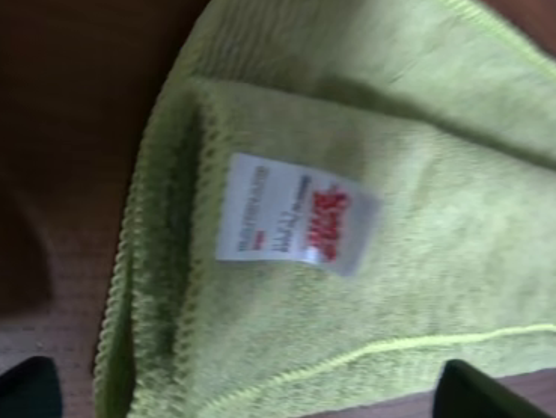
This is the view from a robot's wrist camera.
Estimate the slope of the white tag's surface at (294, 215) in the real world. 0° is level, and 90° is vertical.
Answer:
11 degrees
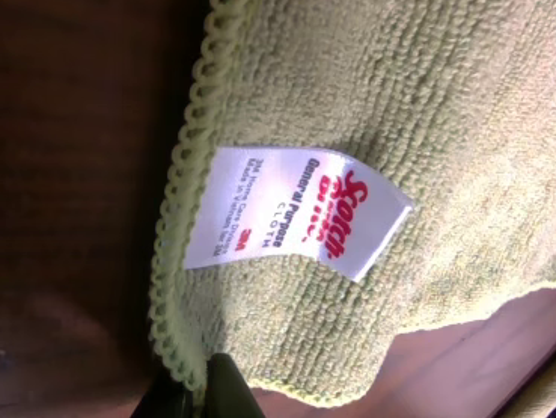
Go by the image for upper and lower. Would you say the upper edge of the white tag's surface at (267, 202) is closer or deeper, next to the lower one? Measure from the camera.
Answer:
closer
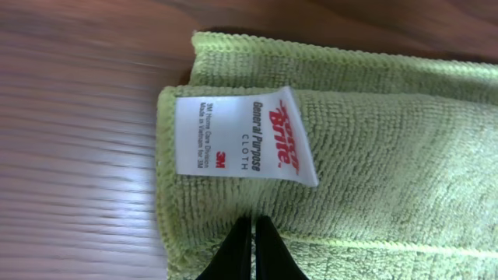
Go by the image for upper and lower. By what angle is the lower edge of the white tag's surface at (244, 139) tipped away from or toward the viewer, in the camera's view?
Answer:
4 degrees away from the viewer
